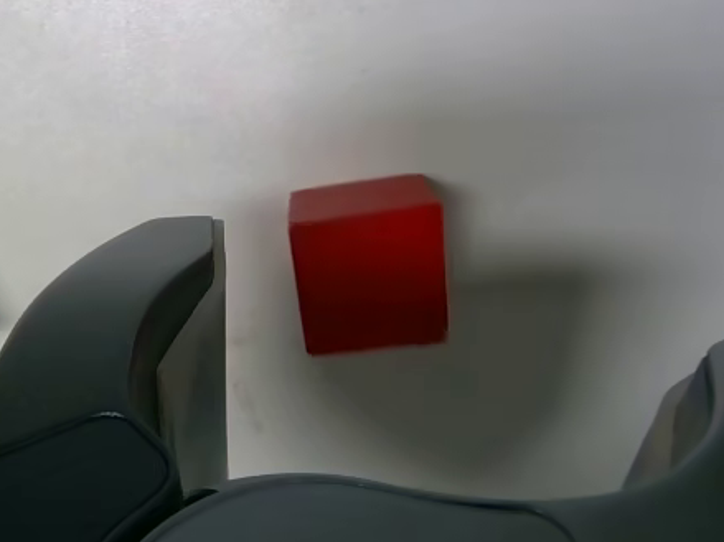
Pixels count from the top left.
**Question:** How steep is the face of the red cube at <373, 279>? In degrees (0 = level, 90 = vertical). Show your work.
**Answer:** Normal (right, down, forward): x=0.12, y=0.36, z=-0.93
Up: x=0.11, y=0.34, z=-0.93
Result: 1°

